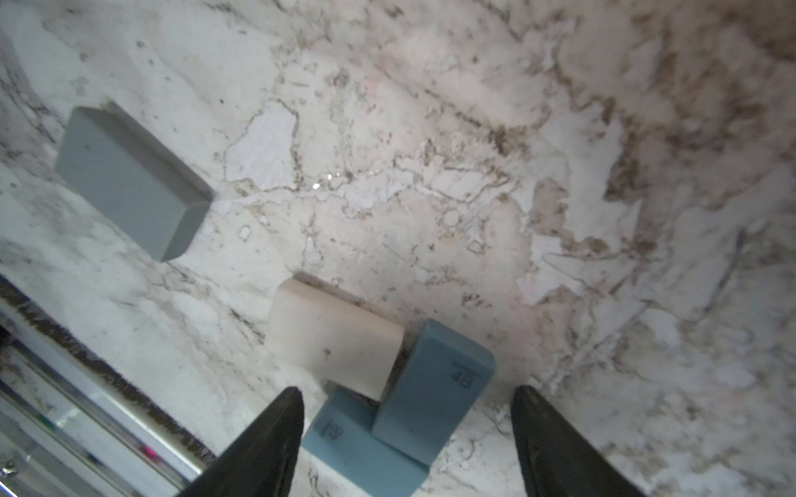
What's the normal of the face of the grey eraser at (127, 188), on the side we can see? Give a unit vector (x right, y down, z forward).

x=-0.16, y=0.25, z=-0.95

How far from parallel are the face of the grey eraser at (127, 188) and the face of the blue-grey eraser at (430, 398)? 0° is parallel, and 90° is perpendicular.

2°.

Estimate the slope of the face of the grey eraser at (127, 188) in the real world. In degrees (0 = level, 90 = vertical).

1°.

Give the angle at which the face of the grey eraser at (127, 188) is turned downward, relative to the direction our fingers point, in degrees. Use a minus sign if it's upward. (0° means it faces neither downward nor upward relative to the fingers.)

-12

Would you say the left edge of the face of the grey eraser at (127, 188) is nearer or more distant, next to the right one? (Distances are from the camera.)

More distant.

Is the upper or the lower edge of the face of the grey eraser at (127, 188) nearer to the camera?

Upper.

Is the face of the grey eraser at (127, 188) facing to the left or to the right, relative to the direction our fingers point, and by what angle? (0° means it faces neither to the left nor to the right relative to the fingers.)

9° left.

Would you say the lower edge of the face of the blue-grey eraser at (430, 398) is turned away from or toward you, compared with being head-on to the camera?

Away.

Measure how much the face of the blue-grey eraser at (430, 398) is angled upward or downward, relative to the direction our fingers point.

11° up.

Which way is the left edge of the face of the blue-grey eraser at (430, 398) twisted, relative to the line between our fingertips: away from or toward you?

Away.

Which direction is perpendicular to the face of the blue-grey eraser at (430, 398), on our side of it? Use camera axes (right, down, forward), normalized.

x=-0.18, y=0.26, z=-0.95

